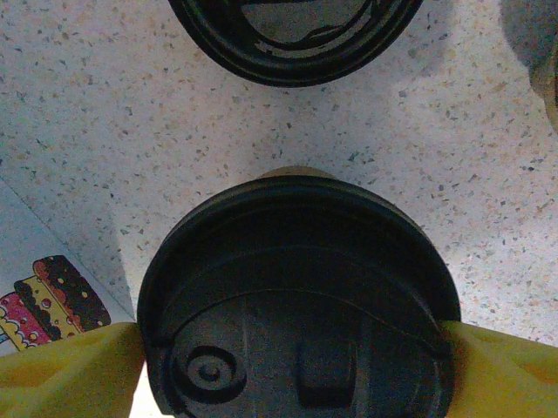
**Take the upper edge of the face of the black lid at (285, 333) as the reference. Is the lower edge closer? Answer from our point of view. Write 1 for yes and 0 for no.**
0

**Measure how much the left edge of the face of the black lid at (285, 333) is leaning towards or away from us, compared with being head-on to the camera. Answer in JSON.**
{"direction": "away", "degrees": 6}

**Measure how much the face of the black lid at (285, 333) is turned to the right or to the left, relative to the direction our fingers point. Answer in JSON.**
{"direction": "left", "degrees": 5}

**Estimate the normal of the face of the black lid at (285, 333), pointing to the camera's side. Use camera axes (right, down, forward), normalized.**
(-0.09, 0.34, -0.94)

